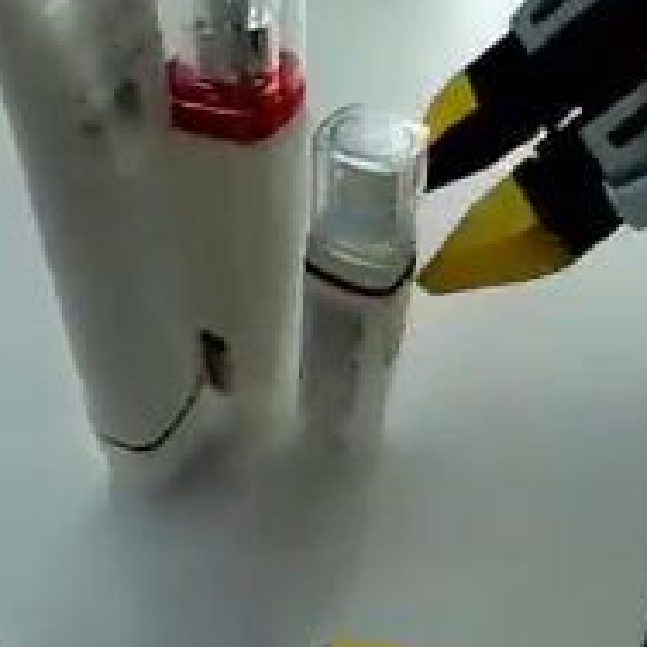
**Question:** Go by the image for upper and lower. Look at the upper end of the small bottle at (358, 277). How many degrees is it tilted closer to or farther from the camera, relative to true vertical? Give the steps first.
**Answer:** Ends: upper (374, 109); lower (334, 446)
Axis, lower to upper (right, down, forward): x=0.07, y=-0.73, z=-0.68
Up: x=0.07, y=-0.71, z=-0.70
Result: farther from the camera by 1 degree

